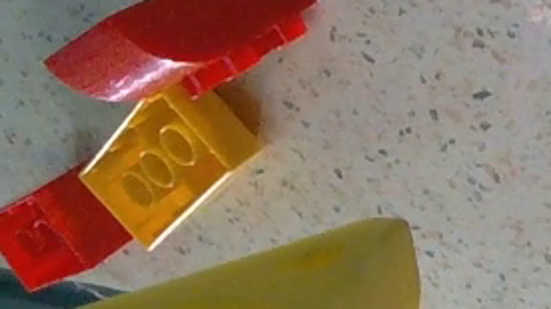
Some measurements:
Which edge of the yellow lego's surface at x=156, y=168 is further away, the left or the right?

The left edge

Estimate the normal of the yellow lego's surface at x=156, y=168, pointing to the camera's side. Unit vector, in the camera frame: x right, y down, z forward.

[-0.67, 0.49, -0.55]

